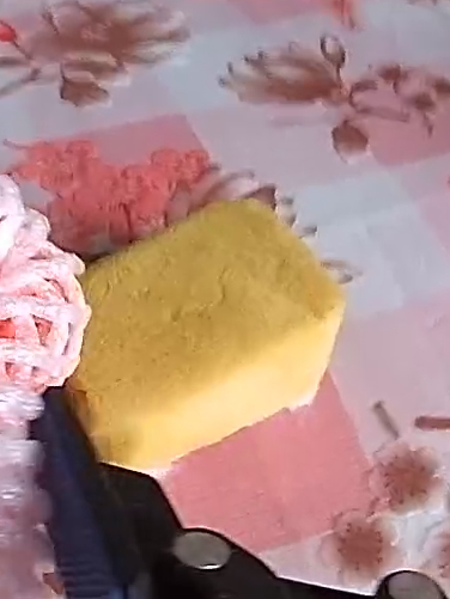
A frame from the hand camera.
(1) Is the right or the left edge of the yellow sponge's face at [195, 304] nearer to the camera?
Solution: left
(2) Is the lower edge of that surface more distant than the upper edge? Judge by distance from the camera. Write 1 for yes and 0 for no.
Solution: 0
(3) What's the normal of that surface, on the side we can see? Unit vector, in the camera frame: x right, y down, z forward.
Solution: (0.17, -0.66, -0.74)
